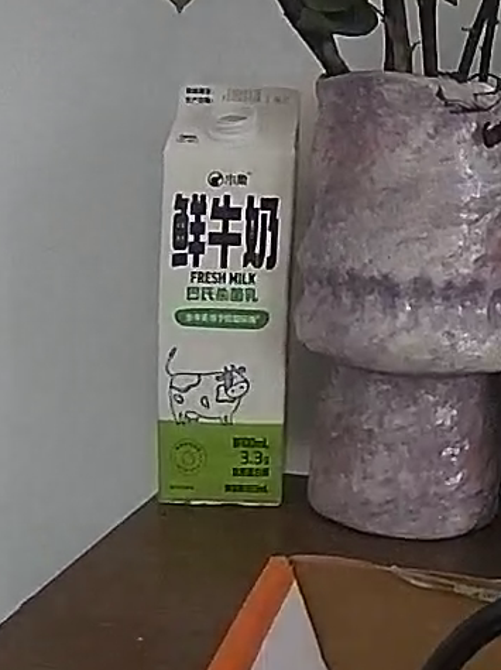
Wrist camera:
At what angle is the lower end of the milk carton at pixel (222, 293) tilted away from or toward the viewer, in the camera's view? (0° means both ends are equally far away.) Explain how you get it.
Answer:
Ends: lower (219, 501); upper (234, 85)
Axis, upper to lower (right, down, forward): x=-0.03, y=0.99, z=0.16
Result: 7° away.
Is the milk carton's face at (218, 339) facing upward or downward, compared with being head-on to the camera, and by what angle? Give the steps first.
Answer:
Normal (right, down, forward): x=-0.09, y=0.16, z=-0.98
Result: 10° down.
